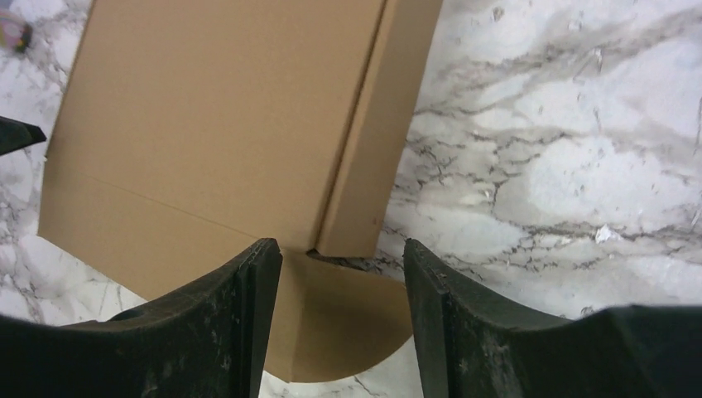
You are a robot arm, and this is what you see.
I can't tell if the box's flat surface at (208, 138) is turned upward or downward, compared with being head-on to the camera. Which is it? up
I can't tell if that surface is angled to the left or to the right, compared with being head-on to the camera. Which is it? left
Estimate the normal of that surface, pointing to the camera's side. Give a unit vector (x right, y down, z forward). [-0.44, -0.12, -0.89]
